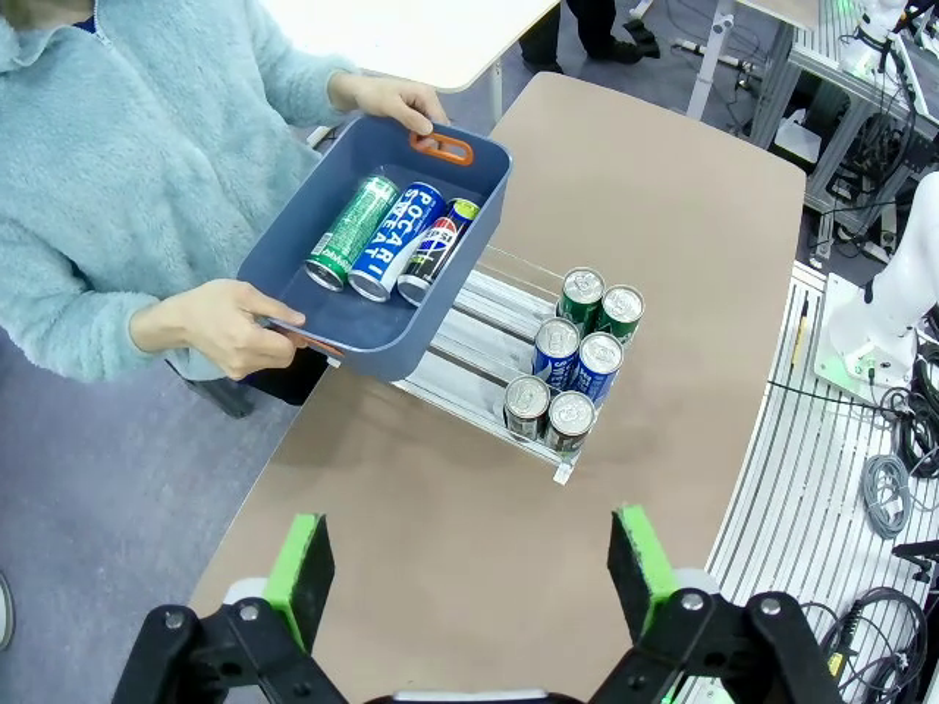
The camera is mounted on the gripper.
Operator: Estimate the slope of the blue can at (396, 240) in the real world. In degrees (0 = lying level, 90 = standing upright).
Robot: 4 deg
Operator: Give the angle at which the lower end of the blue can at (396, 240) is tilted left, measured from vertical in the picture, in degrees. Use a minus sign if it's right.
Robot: 33
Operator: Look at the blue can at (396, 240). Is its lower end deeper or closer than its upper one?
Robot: closer
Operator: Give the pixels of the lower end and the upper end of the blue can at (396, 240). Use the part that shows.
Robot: (361, 295) and (431, 186)
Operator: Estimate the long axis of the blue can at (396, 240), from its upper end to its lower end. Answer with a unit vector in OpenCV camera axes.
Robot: [-0.45, 0.85, -0.28]
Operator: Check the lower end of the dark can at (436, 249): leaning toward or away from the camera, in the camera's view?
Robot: toward the camera
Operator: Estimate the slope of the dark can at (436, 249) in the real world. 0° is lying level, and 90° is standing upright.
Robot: 1 deg
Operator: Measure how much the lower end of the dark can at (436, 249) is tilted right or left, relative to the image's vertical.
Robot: left by 33 deg
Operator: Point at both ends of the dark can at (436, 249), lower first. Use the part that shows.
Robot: (404, 298) and (469, 200)
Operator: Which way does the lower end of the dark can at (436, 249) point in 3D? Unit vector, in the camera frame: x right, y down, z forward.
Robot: [-0.45, 0.82, -0.35]
